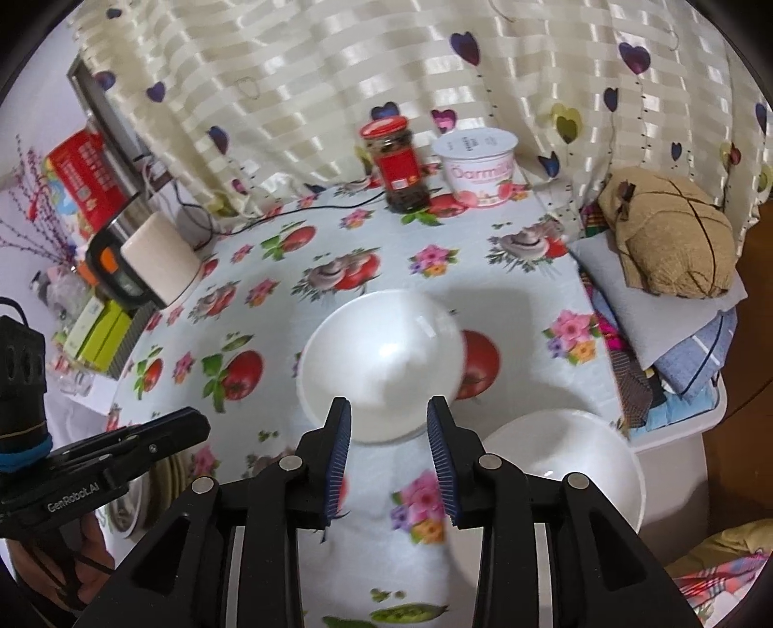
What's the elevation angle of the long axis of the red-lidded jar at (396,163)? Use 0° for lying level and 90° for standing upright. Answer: 89°
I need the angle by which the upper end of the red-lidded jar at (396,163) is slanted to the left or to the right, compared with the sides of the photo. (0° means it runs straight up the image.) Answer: to the left by 20°
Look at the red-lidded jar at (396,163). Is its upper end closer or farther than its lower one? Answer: closer
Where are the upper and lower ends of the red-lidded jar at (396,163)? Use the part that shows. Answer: (378,115) and (413,211)
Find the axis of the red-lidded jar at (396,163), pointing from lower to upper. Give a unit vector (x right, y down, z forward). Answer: [-0.32, -0.60, -0.74]
